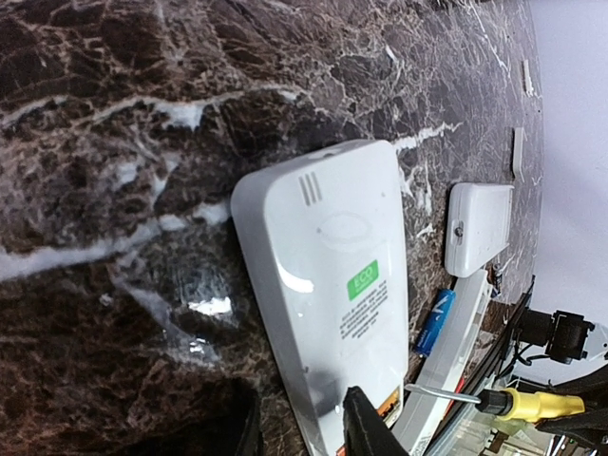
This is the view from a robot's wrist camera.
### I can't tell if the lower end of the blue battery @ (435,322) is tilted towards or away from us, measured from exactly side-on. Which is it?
towards

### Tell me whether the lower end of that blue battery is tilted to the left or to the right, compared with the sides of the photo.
left

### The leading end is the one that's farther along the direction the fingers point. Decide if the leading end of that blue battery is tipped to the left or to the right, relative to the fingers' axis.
right

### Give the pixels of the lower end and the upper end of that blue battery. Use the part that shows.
(419,354) and (450,289)

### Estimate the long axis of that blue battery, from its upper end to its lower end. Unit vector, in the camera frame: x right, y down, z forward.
x=-0.53, y=0.78, z=-0.34

